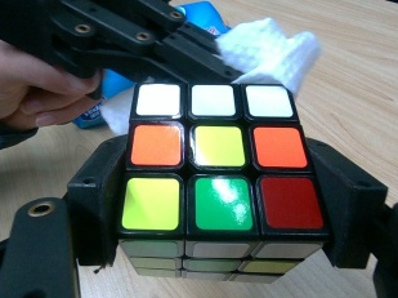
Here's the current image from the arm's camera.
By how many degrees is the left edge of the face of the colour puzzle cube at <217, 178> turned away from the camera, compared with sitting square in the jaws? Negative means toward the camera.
-1
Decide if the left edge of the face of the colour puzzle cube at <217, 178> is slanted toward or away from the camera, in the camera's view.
Toward
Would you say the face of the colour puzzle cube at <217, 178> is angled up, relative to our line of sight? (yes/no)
Yes
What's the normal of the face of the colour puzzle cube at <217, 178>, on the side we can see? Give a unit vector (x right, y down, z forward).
[0.08, -0.53, -0.84]
